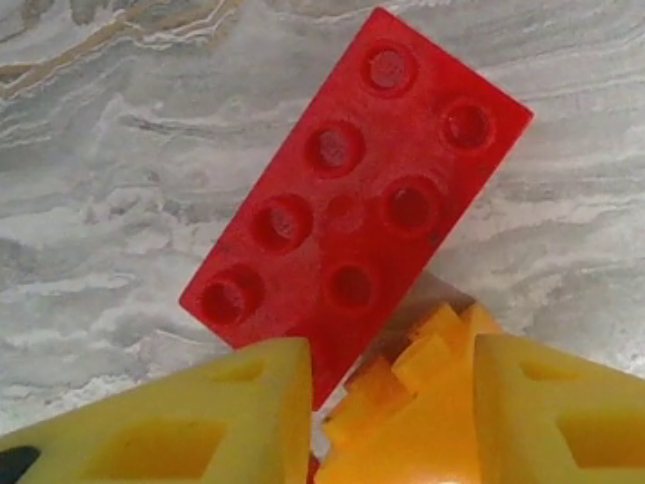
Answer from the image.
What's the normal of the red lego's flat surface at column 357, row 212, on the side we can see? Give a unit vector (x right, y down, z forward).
(-0.21, 0.17, -0.96)
